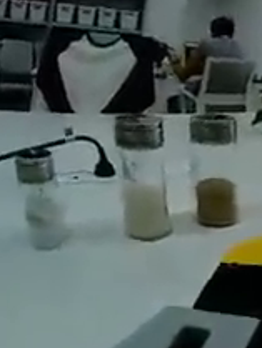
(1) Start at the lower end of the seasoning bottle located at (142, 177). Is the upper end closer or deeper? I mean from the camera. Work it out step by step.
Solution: Ends: upper (138, 115); lower (151, 239)
Axis, lower to upper (right, down, forward): x=-0.06, y=-0.95, z=-0.31
Result: closer
